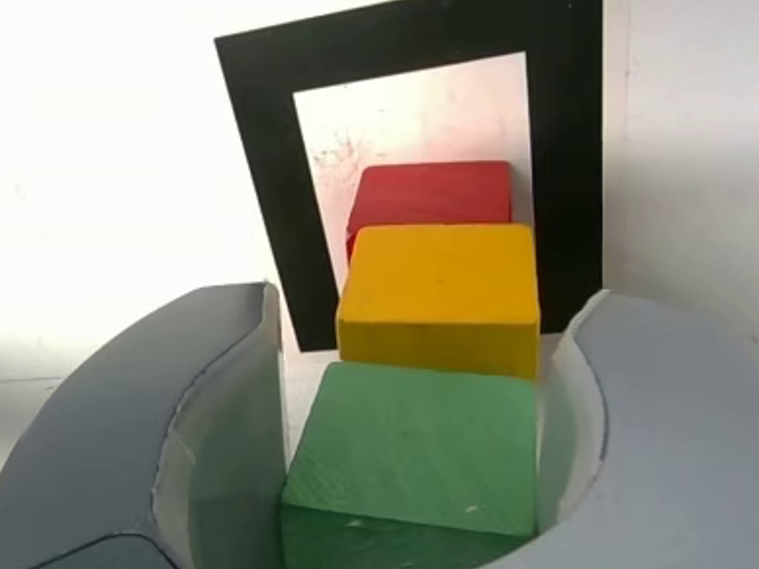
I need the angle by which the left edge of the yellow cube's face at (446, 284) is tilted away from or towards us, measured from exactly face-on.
Away from us by 1 deg.
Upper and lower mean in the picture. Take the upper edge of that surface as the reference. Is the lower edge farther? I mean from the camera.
No.
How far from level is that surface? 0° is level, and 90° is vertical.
87 deg.
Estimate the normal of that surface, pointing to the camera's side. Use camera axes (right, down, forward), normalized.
x=-0.06, y=-0.82, z=-0.57
